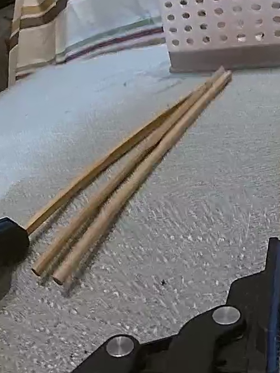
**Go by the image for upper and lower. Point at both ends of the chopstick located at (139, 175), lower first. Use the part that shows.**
(58, 283) and (230, 73)

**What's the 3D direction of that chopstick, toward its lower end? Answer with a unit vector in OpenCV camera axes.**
[-0.50, 0.62, -0.60]

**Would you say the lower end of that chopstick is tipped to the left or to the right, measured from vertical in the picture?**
To the left.

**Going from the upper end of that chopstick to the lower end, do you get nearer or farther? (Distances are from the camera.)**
Nearer.

